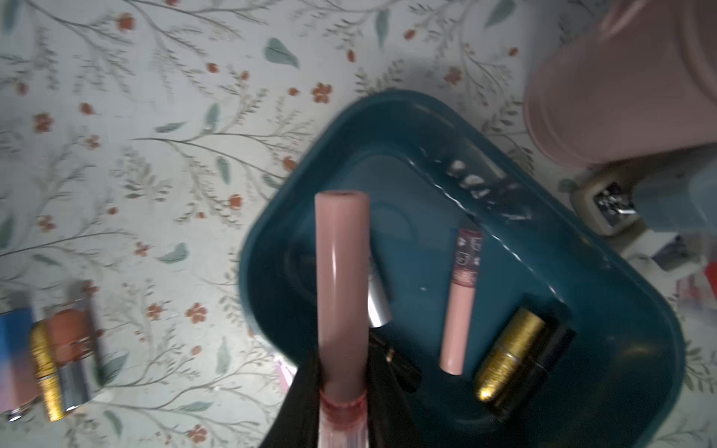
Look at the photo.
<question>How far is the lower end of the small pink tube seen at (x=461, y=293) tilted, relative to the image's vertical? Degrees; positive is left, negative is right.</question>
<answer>9</answer>
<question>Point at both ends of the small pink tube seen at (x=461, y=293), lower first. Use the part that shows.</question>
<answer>(x=449, y=374) and (x=472, y=220)</answer>
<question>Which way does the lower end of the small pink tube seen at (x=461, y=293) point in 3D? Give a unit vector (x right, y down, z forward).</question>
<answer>[-0.15, 0.99, 0.03]</answer>
